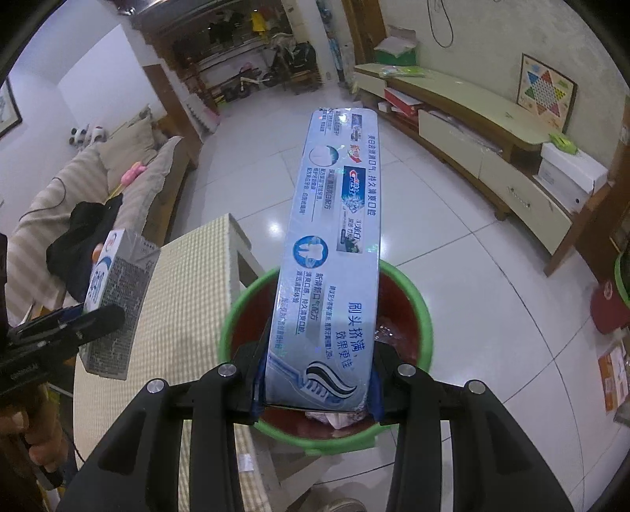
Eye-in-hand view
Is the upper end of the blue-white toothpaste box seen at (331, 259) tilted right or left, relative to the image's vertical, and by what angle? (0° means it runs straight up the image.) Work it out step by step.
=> Ends: upper (344, 106); lower (313, 411)
Result: 6° right
